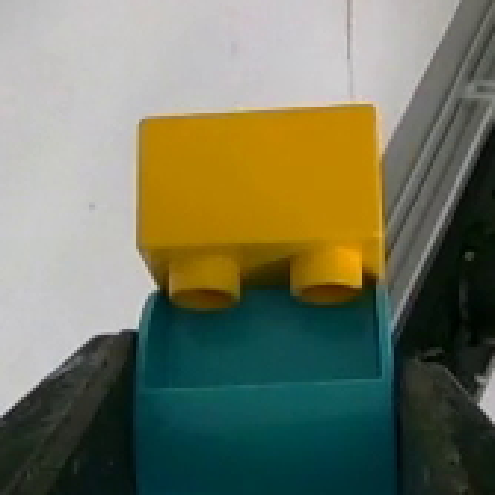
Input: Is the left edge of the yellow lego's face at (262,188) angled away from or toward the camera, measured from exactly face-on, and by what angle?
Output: 6° away
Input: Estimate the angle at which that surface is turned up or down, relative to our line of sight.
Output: 26° up
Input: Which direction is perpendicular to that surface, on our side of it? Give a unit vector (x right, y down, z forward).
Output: (-0.11, -0.39, -0.91)
